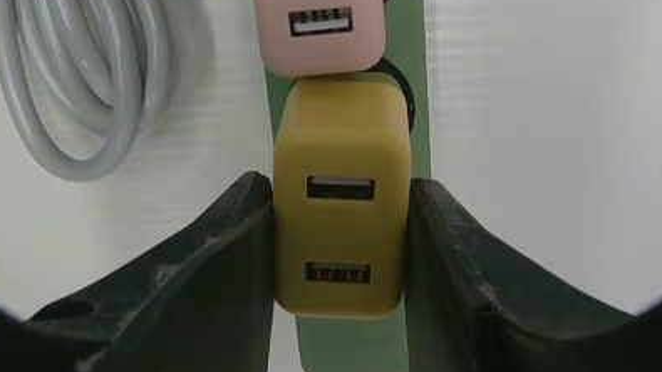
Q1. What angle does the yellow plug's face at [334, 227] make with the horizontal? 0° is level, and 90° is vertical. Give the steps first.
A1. Normal (right, down, forward): (-0.02, 0.36, -0.93)
Up: (0.05, 0.41, -0.91)
Result: 5°

